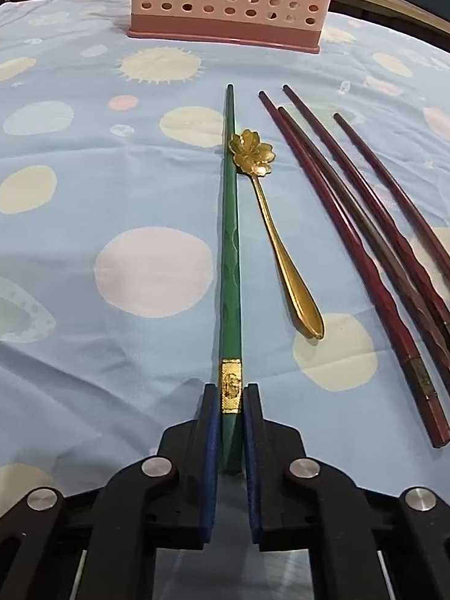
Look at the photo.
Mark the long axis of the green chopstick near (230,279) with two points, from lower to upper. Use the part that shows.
(231,474) and (228,85)
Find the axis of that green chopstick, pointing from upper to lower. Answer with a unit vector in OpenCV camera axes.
[0.00, 0.86, -0.52]
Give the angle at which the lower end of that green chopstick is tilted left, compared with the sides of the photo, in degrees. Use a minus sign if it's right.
0
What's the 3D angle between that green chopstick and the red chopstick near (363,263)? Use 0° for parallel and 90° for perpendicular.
15 degrees
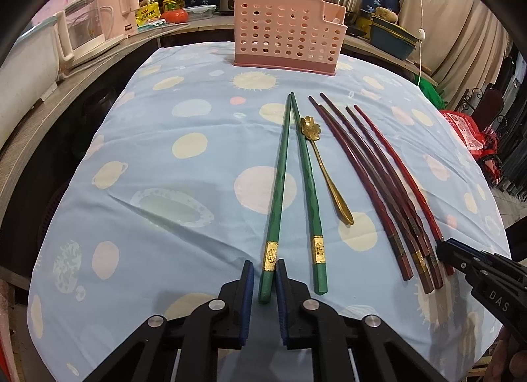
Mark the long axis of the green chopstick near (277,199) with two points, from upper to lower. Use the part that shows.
(289,95) and (263,303)
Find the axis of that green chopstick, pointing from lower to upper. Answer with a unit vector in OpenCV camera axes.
[0.14, -0.81, 0.58]
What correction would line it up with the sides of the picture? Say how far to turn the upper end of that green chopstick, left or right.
turn it 7 degrees left
